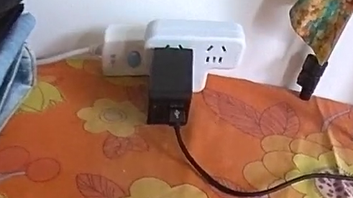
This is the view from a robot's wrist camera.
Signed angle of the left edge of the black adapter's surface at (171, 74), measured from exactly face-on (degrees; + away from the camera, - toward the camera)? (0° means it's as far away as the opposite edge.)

-7

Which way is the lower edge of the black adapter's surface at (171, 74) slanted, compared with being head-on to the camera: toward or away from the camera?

Toward the camera.

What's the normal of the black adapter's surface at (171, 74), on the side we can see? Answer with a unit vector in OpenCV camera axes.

[0.09, -0.69, -0.71]

